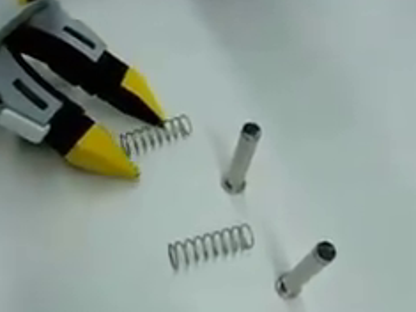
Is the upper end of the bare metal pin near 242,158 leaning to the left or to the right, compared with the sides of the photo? To the right.
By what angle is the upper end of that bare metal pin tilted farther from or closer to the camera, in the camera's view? Closer to the camera by 51°.
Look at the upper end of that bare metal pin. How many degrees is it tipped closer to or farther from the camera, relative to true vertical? 0°.
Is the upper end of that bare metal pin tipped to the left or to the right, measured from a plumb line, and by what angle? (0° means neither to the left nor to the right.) 0°.
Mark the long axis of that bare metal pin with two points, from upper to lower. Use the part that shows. 254,123 and 229,192
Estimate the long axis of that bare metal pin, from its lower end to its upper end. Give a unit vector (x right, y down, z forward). (0.14, -0.60, -0.79)
